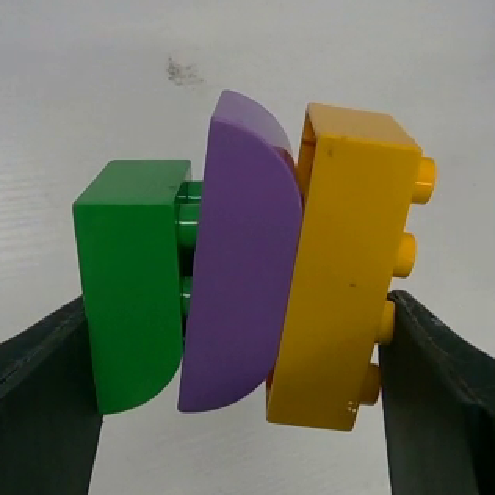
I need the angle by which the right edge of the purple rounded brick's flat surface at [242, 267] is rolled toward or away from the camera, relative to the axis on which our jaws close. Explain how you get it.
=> Normal (right, down, forward): (-0.02, 0.36, -0.93)
Line between the fingertips: (1.00, 0.00, -0.03)
Result: 0 degrees
